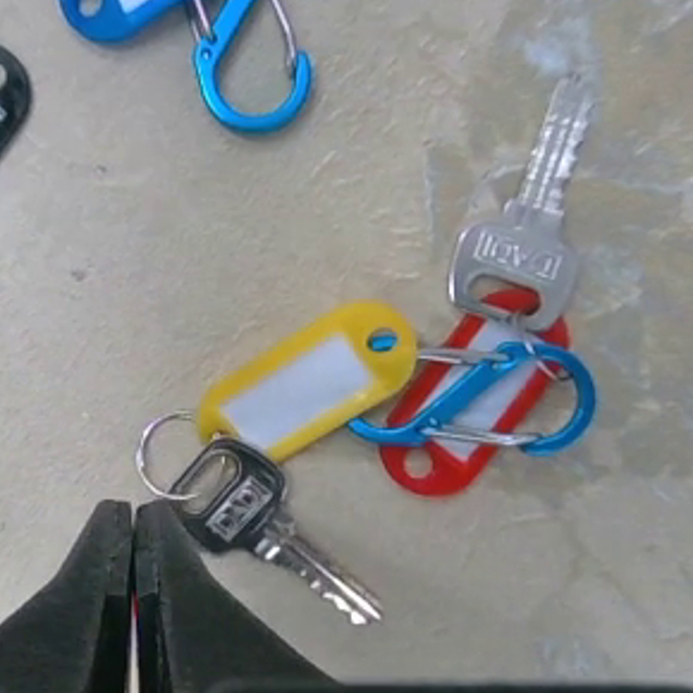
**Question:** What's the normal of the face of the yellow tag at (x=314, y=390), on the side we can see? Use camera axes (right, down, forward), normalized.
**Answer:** x=-0.05, y=0.15, z=-0.99

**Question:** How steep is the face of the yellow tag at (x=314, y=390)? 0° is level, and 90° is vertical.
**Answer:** 15 degrees

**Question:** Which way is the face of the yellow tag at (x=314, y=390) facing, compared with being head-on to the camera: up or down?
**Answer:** Down

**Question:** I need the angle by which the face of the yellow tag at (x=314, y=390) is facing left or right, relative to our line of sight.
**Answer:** 5 degrees left

